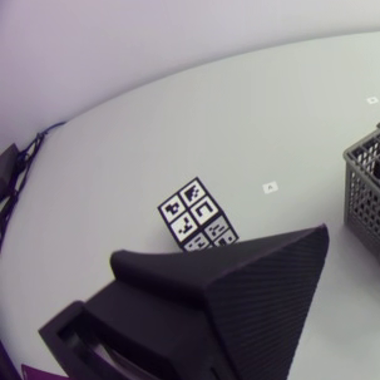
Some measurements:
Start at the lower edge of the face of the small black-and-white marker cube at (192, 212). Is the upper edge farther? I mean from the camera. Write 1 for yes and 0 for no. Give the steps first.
Normal (right, down, forward): x=-0.37, y=-0.57, z=-0.73
Result: 1
